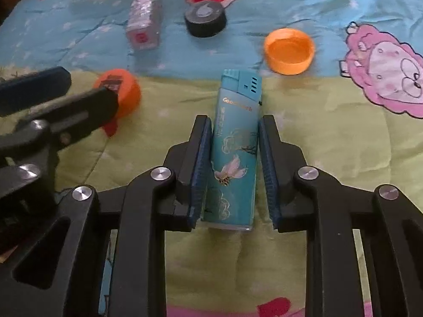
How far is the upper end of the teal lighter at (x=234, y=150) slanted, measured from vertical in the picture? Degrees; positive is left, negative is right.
-4
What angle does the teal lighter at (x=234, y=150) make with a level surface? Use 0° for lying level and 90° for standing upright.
6 degrees.
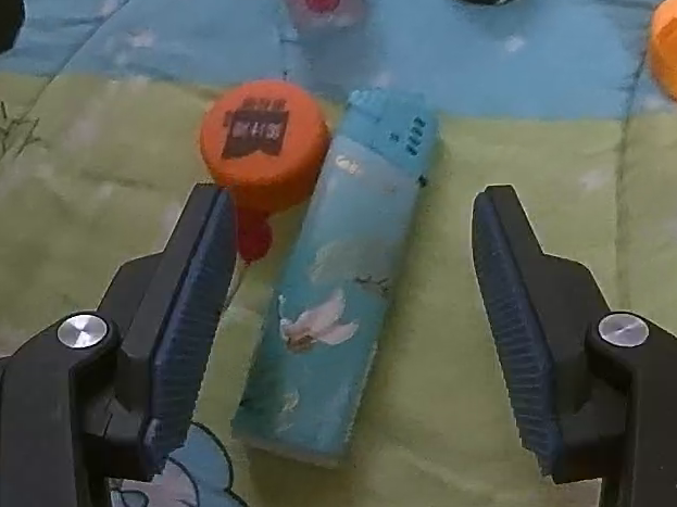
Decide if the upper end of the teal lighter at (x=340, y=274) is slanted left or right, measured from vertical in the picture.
Right.
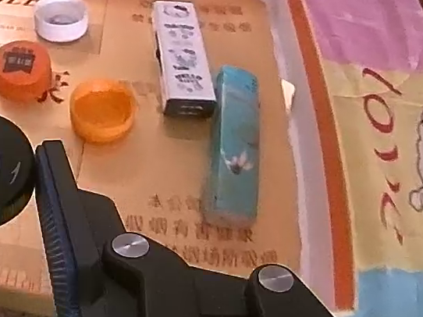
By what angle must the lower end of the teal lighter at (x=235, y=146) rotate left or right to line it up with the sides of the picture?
Turn it 5 degrees right.
